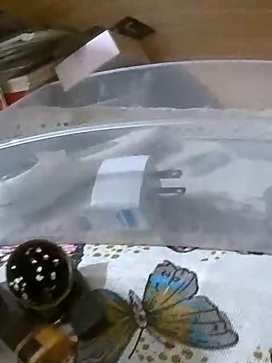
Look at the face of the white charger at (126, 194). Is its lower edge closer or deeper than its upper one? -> Deeper
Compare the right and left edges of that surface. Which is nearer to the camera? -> The right edge
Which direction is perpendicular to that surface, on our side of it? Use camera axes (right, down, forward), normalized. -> (-0.30, 0.54, -0.79)
